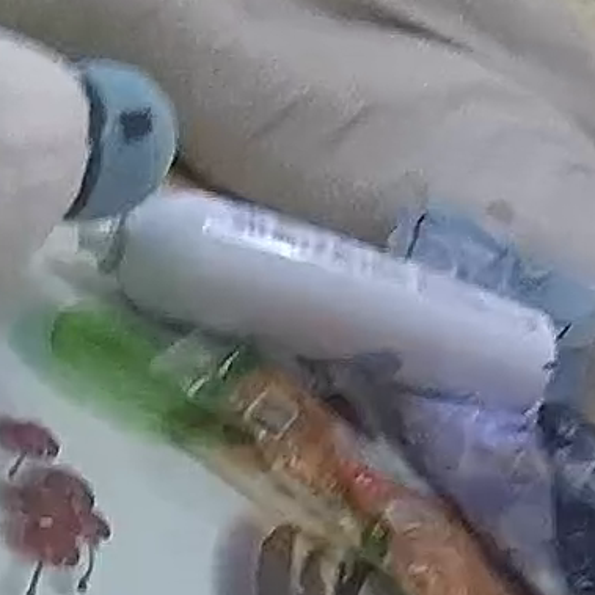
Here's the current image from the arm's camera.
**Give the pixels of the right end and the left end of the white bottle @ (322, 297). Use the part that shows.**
(553, 371) and (88, 235)

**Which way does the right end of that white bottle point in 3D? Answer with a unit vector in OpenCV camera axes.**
(0.90, 0.27, 0.35)

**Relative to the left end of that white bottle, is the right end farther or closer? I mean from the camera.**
Farther.

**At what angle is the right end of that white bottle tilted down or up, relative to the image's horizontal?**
Down by 16 degrees.

